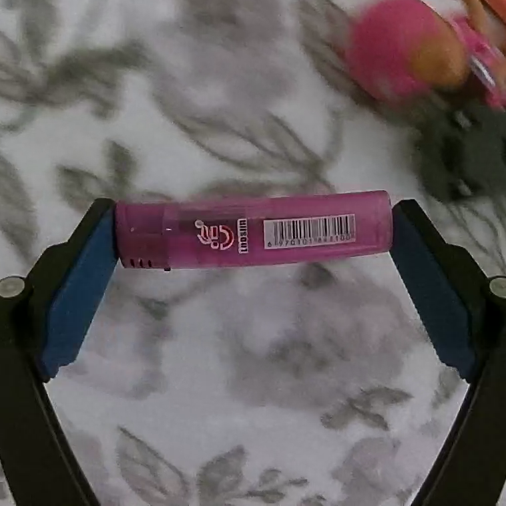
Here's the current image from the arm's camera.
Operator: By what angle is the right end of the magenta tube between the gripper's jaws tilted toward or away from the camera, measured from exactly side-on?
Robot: away by 1°
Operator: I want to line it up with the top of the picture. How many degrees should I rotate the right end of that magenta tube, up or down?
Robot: turn it down by 5°
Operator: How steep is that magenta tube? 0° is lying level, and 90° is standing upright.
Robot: 5°
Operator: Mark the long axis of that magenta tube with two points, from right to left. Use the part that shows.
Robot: x=392, y=217 and x=115, y=240
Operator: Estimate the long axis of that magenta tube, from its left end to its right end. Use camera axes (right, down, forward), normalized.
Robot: (1.00, -0.08, 0.01)
